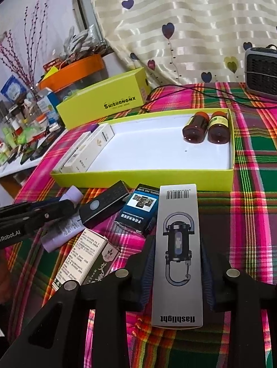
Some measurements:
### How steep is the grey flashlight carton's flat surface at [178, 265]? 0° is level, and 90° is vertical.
5°

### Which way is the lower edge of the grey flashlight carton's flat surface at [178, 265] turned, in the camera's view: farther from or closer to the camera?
closer

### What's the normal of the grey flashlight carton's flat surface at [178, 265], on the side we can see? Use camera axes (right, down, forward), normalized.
(-0.26, -0.66, -0.70)

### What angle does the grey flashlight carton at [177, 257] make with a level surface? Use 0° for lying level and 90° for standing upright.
1°

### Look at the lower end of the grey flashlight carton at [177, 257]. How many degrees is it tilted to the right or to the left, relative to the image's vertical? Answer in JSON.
{"direction": "left", "degrees": 1}

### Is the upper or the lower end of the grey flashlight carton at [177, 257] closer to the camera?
lower

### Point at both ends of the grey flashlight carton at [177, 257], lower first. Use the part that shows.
[176, 328] and [178, 184]

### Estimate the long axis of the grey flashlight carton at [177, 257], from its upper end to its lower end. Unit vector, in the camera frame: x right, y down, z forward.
(-0.16, 0.75, -0.65)

